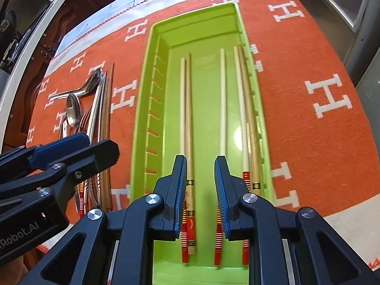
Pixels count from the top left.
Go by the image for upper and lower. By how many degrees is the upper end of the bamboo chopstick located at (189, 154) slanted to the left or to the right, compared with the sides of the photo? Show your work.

Ends: upper (188, 53); lower (192, 254)
Result: 1° left

